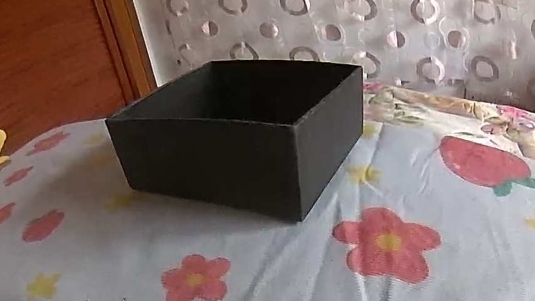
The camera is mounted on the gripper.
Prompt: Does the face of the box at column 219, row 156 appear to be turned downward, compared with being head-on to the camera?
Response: Yes.

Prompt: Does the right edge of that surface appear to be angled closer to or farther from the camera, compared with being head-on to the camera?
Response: Closer to the camera.

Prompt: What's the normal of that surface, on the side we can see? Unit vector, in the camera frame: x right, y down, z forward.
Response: (-0.44, 0.45, -0.78)

